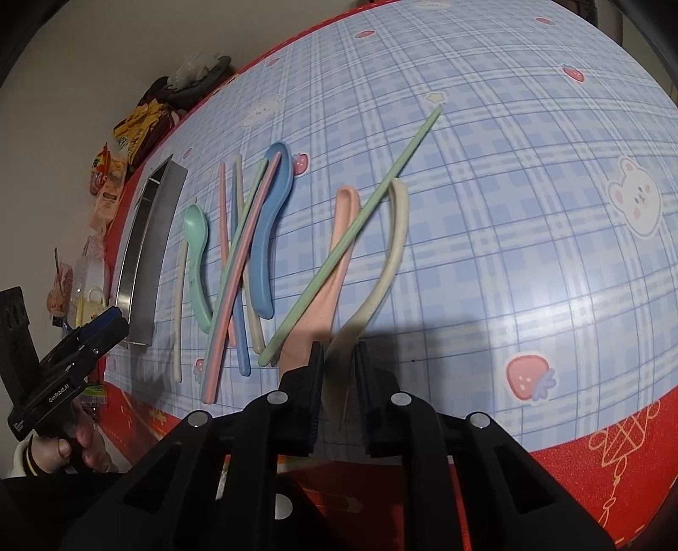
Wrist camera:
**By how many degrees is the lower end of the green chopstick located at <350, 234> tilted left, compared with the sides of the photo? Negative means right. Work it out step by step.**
Ends: lower <261, 366>; upper <441, 106>
Result: 35

